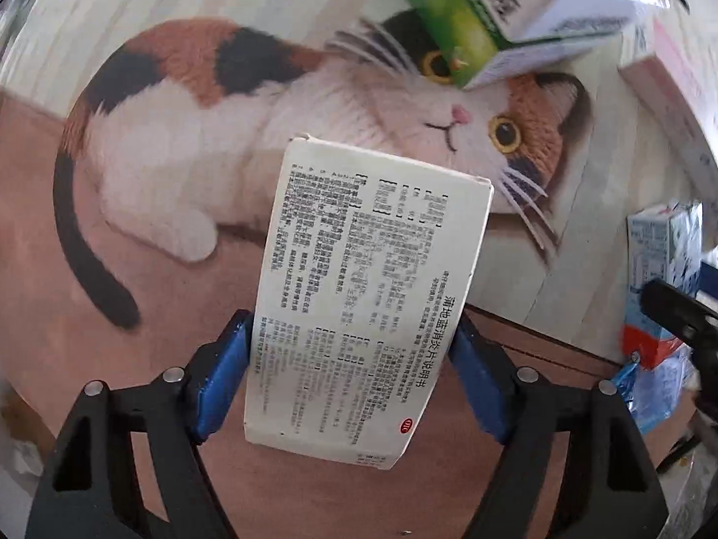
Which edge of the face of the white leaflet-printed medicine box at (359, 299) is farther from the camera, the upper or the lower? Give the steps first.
Normal (right, down, forward): (0.01, 0.19, -0.98)
Result: the lower edge

